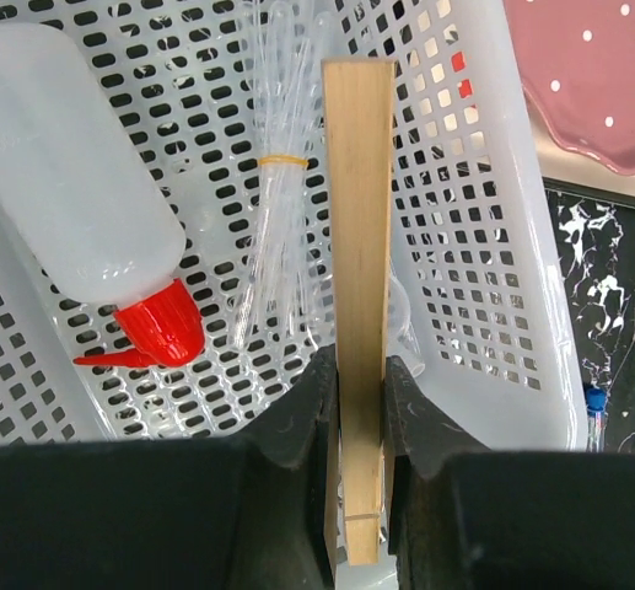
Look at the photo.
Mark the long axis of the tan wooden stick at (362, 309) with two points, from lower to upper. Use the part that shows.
(361, 564) and (362, 59)
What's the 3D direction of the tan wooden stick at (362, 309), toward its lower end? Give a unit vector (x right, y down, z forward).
[0.04, 0.87, 0.49]
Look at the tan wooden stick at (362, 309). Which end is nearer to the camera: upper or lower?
Upper
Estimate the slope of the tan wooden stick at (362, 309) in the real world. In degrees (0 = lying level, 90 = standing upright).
19 deg
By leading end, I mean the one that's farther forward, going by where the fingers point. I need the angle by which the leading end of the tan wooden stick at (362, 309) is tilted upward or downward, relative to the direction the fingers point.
Up by 71 deg
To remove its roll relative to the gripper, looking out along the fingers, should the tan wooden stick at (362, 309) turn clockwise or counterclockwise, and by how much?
0 deg
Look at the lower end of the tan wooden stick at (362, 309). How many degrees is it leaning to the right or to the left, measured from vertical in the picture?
0 deg
